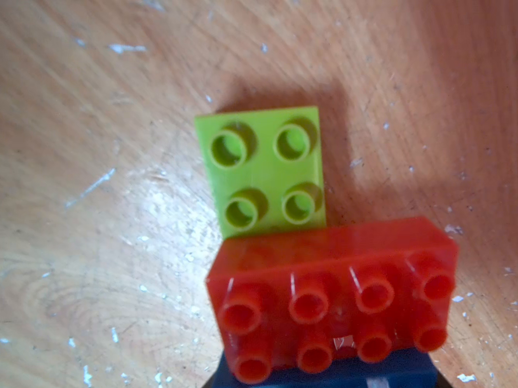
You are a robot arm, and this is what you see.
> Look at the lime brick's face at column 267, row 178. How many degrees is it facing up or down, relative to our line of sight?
down by 11°
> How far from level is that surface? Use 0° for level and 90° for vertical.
4°
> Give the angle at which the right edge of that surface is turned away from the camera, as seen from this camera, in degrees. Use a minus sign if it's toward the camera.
-7
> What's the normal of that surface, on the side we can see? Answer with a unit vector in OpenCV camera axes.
[-0.14, 0.23, -0.96]
